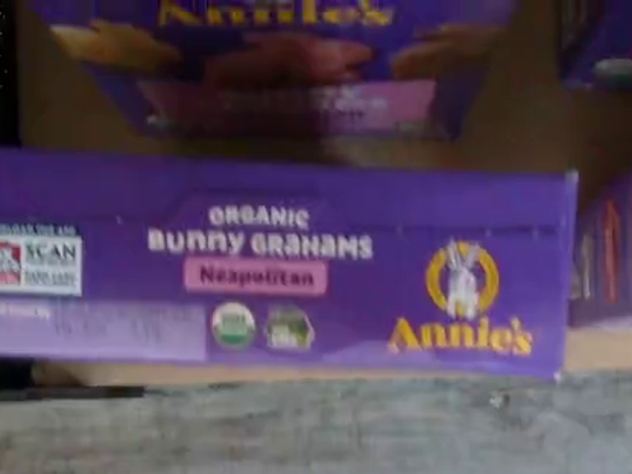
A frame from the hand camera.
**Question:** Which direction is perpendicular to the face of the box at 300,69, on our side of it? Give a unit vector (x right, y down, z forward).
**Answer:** [-0.02, 0.99, -0.14]

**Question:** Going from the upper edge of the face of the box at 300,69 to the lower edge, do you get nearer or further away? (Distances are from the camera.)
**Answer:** further away

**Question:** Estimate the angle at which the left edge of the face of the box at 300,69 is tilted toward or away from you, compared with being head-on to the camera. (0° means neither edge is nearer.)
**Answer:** 4 deg away

